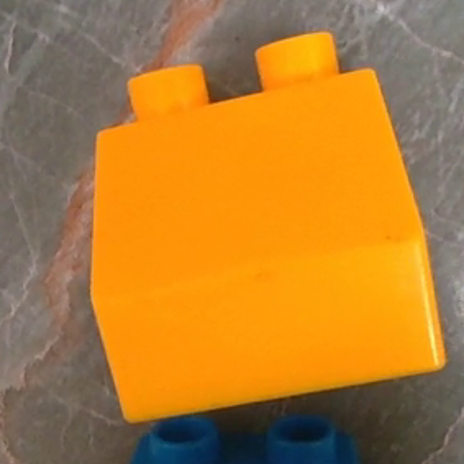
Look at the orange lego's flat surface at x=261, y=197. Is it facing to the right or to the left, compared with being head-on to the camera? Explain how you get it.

Normal (right, down, forward): (-0.22, -0.55, -0.81)
Result: To the left

